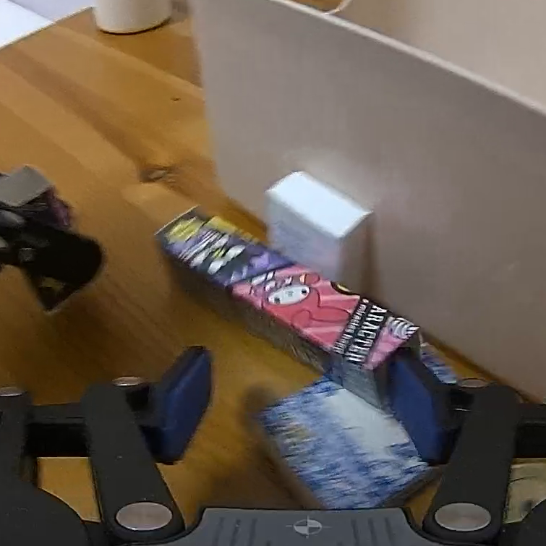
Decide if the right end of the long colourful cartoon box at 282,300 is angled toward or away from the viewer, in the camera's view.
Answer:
Toward the viewer.
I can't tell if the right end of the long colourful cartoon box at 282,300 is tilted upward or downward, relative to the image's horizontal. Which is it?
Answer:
Downward.
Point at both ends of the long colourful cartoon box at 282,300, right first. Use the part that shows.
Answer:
404,373 and 162,225
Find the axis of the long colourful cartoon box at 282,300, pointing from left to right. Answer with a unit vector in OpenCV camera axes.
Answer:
[0.72, 0.42, -0.54]
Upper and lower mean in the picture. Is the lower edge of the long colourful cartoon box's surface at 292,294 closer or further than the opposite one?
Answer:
Closer.
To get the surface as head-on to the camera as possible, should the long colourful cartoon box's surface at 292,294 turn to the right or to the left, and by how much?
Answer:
Turn it to the right by 14 deg.
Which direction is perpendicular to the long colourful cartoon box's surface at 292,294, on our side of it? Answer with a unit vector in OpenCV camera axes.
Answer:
[-0.21, -0.63, -0.75]
